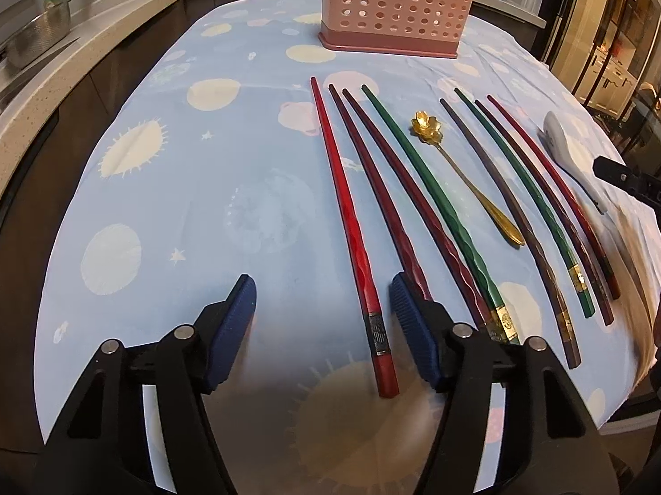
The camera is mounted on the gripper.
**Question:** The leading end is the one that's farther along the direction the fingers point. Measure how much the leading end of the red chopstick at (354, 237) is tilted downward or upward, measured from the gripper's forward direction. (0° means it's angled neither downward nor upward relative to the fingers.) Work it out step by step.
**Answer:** Ends: upper (312, 77); lower (389, 398)
Axis, lower to upper (right, down, forward): (-0.17, -0.89, 0.43)
Fingers: (-0.04, -0.41, 0.91)
Result: Upward by 40 degrees

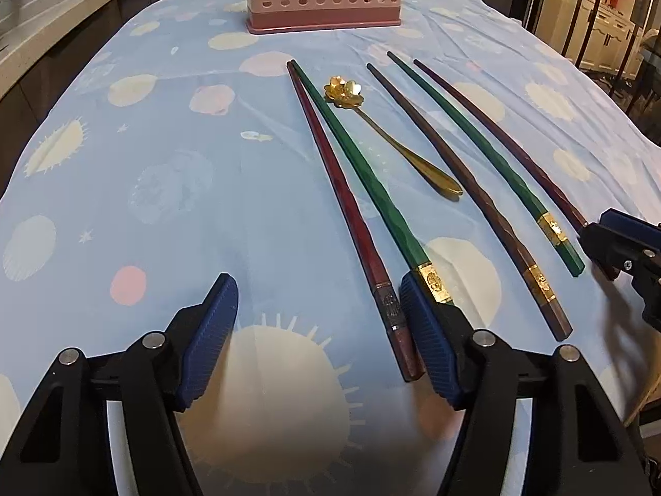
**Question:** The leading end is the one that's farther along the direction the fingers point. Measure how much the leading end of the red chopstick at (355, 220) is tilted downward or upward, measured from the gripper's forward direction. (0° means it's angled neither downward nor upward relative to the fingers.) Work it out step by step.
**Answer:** Ends: upper (288, 62); lower (416, 380)
Axis, lower to upper (right, down, forward): (-0.27, -0.83, 0.50)
Fingers: (-0.05, -0.42, 0.90)
Result: Upward by 33 degrees

